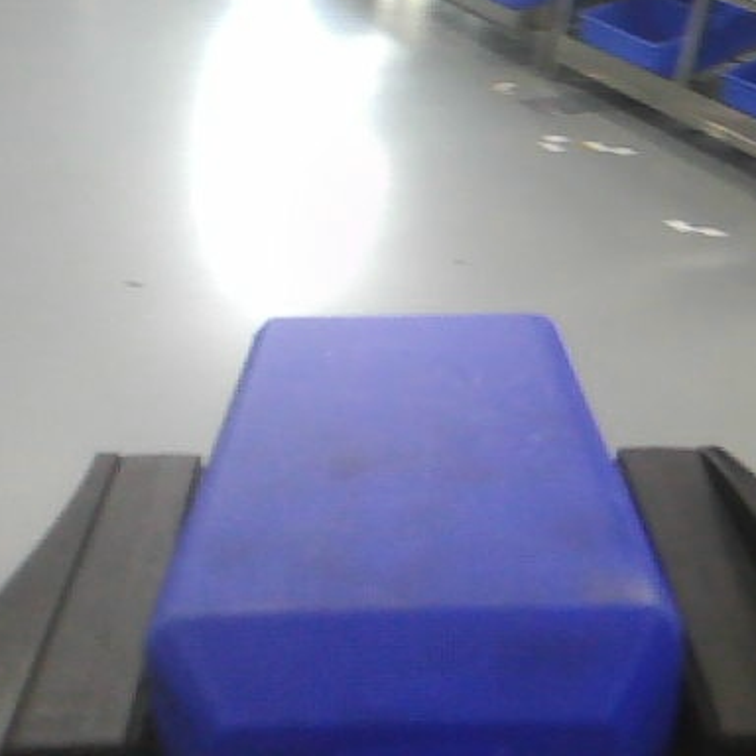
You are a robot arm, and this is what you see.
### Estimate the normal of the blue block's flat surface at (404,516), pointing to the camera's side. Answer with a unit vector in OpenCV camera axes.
x=-0.02, y=-0.85, z=-0.53

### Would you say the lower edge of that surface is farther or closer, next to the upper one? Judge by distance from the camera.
closer

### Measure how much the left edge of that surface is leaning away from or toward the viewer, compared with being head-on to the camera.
1° away

